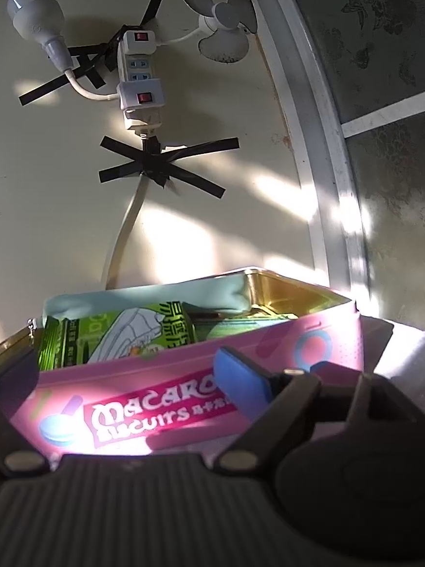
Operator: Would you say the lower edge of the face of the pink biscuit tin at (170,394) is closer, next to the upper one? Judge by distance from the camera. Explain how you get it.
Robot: Normal (right, down, forward): (0.17, 0.13, -0.98)
Result: no
